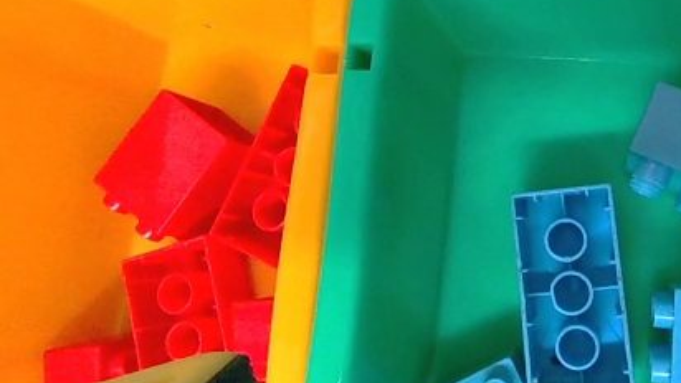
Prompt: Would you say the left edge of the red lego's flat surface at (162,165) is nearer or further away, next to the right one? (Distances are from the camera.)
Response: further away

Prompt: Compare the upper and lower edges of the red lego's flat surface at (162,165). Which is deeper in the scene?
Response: the upper edge

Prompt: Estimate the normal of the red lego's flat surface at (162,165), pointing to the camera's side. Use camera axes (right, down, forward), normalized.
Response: (-0.38, -0.07, -0.92)

